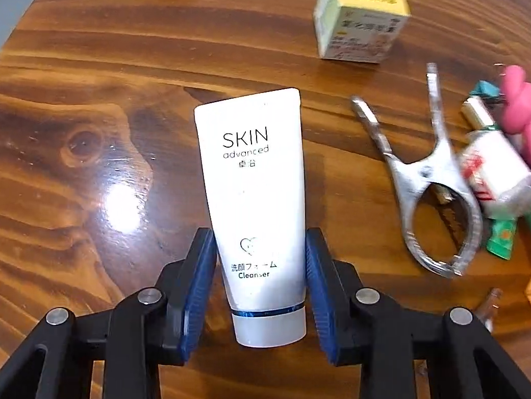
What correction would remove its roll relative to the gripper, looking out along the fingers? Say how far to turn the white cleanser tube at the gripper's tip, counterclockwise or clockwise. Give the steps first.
Ends: upper <249, 91>; lower <269, 347>
Axis, lower to upper (right, down, forward): (-0.07, -0.97, -0.22)
Fingers: (-0.03, -0.40, 0.92)
Result: turn it CW by 5°
